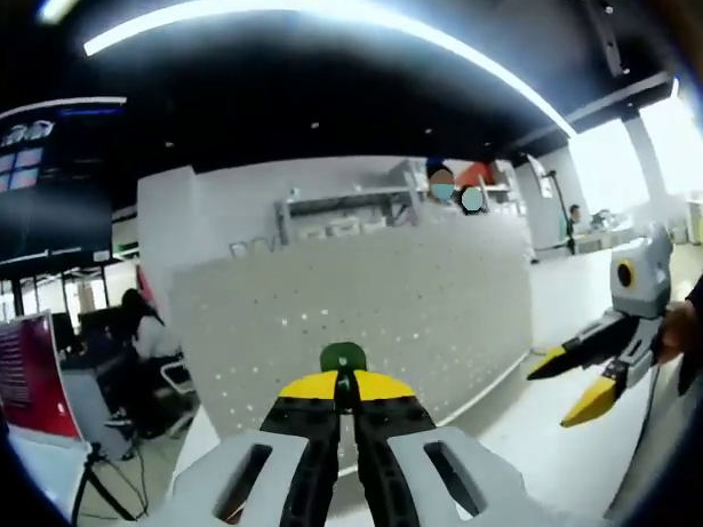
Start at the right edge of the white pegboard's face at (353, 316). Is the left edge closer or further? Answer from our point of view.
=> Closer.
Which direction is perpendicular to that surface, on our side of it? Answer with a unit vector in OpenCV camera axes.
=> [0.37, -0.09, -0.93]
